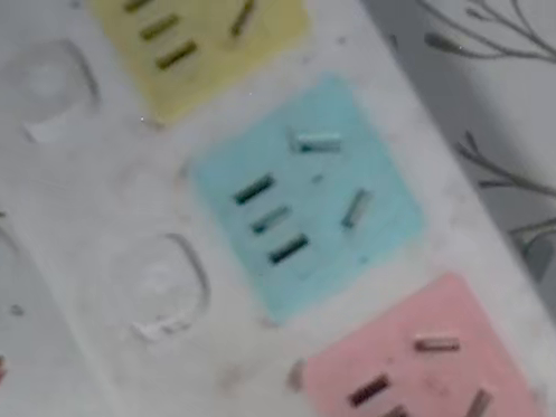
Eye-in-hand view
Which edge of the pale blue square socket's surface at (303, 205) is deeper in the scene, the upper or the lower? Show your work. Normal (right, down, forward): [-0.26, -0.53, -0.81]
Result: Upper
